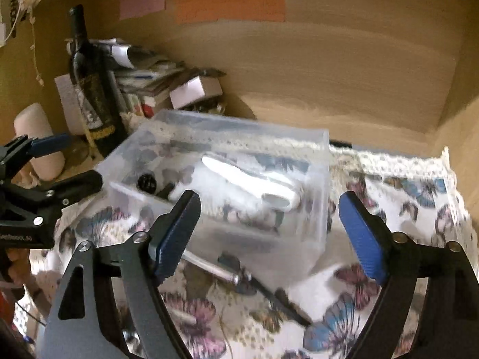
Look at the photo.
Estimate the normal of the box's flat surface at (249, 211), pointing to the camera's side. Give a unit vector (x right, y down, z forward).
(-0.08, -0.68, -0.73)
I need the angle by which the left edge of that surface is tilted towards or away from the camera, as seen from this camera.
Away by 4°.
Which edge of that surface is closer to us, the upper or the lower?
Lower.
